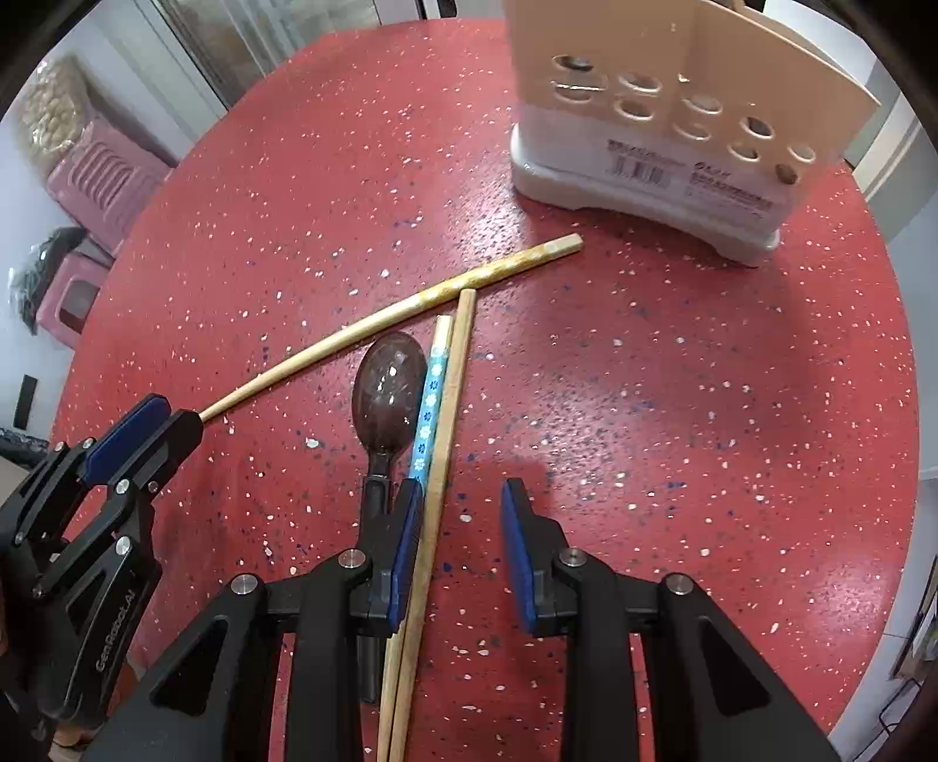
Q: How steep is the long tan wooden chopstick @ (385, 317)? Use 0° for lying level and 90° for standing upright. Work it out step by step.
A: Ends: left (201, 418); right (582, 240)
Axis, right to left (right, down, forward): x=-0.92, y=0.39, z=0.00
Up: x=-0.12, y=-0.28, z=-0.95
Result: 0 degrees.
